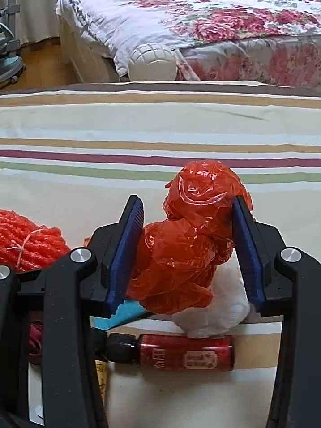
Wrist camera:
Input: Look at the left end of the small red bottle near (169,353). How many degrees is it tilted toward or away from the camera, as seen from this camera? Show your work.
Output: Ends: left (106,346); right (233,353)
Axis, right to left (right, down, forward): [-0.98, 0.00, 0.17]
Result: away from the camera by 8°
